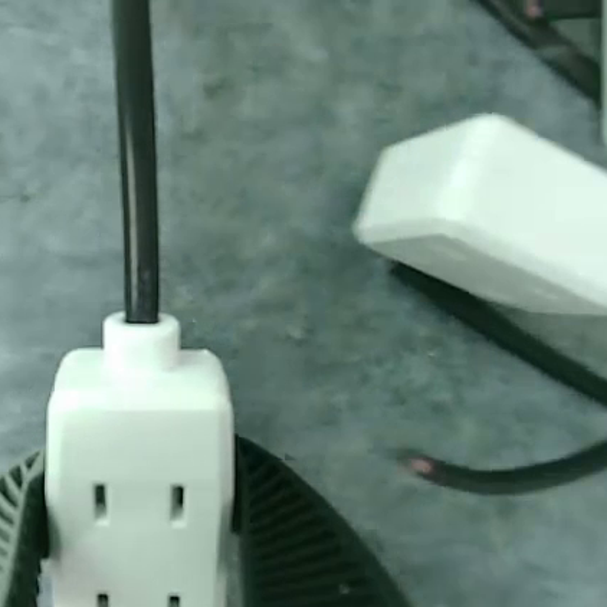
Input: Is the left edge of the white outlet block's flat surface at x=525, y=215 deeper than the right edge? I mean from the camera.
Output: Nope
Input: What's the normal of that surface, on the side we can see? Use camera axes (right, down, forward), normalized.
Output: (0.35, 0.14, -0.93)
